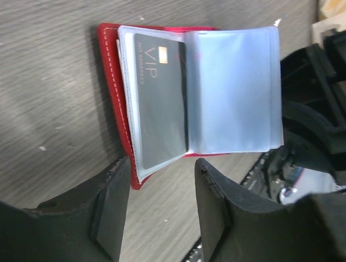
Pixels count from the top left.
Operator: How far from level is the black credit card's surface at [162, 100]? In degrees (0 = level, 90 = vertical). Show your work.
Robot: Normal (right, down, forward): (0.74, 0.11, -0.66)
Up: (0.72, 0.15, -0.68)
Result: 3°
